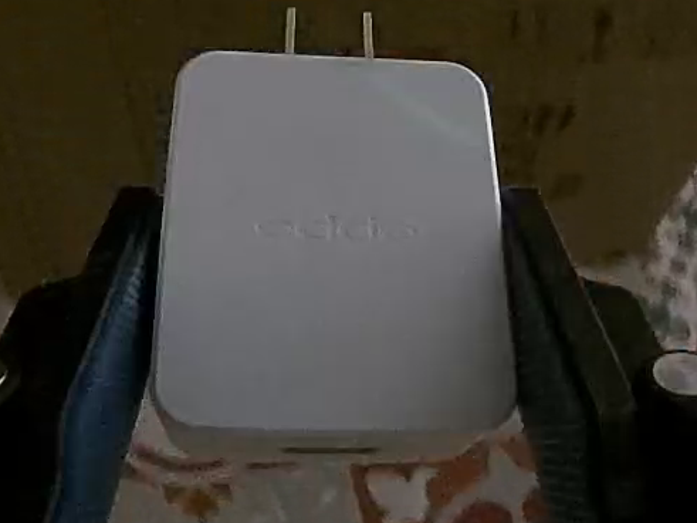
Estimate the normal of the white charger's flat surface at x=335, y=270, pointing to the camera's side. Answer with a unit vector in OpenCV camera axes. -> [0.11, -0.33, -0.94]
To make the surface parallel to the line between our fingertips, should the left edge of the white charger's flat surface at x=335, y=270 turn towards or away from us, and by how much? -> turn it 4 deg away from us
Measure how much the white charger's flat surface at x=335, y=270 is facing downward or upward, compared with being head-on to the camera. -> 18 deg up
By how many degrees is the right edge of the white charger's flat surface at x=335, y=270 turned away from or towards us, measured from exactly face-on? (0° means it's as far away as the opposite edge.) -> 6 deg away
